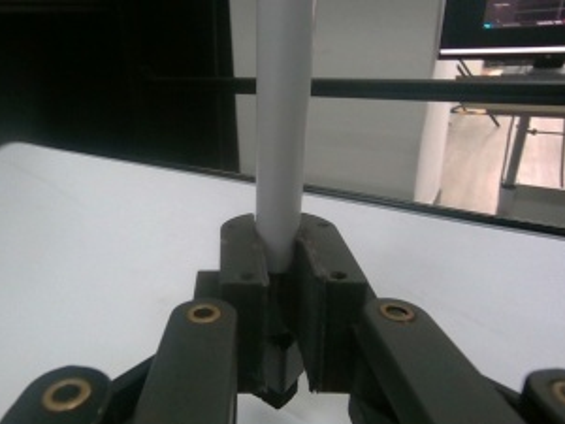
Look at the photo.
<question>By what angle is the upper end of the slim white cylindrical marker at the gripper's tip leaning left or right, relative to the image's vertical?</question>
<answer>right by 2 degrees</answer>
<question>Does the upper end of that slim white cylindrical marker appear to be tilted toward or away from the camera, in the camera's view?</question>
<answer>toward the camera</answer>
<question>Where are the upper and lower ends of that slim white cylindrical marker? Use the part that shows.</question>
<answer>x=286, y=0 and x=277, y=272</answer>
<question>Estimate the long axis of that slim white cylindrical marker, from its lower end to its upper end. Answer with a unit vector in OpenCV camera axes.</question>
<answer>x=0.03, y=-0.89, z=-0.45</answer>
